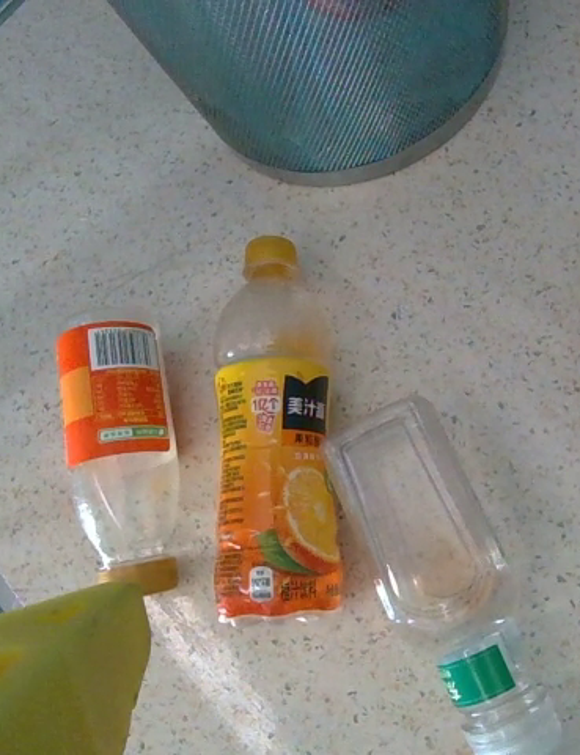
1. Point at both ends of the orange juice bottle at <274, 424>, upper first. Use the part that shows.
<267, 236> and <281, 617>
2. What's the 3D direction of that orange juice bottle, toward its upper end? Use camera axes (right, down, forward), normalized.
x=-0.04, y=-0.93, z=0.37
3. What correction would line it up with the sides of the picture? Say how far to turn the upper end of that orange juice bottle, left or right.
turn it 2° right
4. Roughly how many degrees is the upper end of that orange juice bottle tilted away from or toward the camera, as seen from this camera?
19° away from the camera
